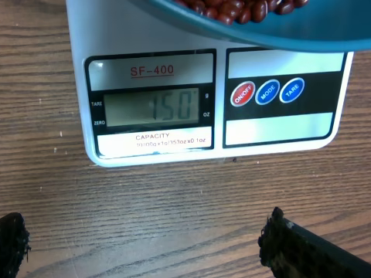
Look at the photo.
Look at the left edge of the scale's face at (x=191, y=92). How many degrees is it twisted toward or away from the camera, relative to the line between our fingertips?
Toward the camera by 5 degrees.
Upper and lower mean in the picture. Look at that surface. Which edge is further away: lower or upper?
The lower edge.
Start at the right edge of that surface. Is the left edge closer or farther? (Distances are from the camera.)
Closer.
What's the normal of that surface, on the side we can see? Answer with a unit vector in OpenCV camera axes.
[0.21, 0.31, -0.93]
